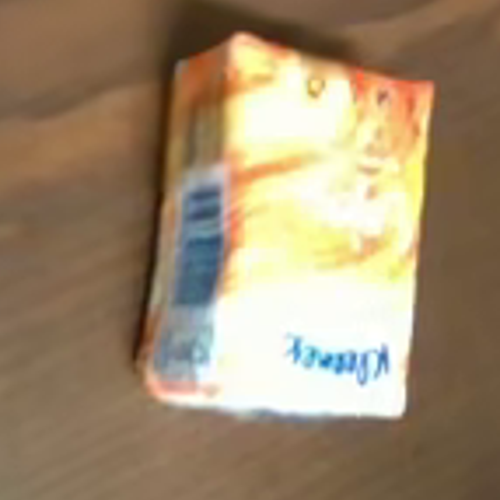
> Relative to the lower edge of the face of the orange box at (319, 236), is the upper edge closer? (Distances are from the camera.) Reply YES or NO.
NO
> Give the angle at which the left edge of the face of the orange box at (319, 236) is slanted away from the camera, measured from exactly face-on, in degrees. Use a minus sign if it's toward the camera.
-38
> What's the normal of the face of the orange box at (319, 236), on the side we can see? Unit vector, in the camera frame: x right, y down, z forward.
(0.57, -0.15, -0.81)
